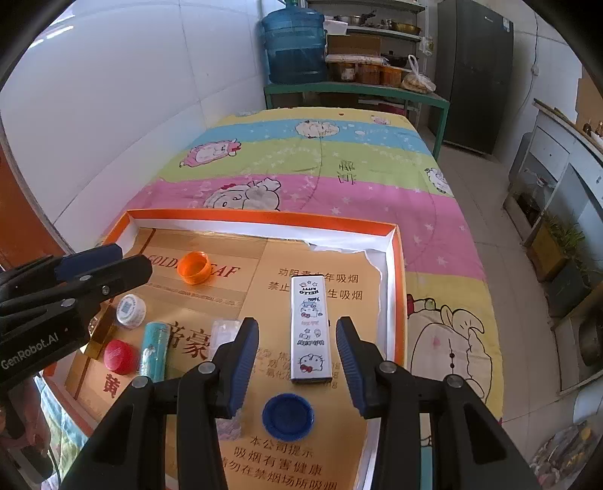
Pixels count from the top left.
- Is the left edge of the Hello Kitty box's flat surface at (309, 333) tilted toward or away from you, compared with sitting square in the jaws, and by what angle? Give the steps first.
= Normal (right, down, forward): x=-0.07, y=-0.70, z=-0.71
Line between the fingertips: x=1.00, y=0.00, z=0.01
Result: 4° away.
